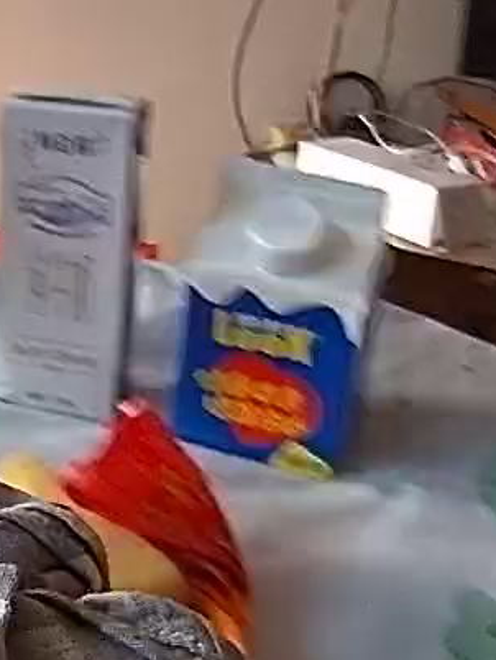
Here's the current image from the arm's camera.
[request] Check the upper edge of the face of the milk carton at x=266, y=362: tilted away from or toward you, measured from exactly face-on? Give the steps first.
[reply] Normal (right, down, forward): [-0.24, 0.32, -0.92]
Result: Toward.
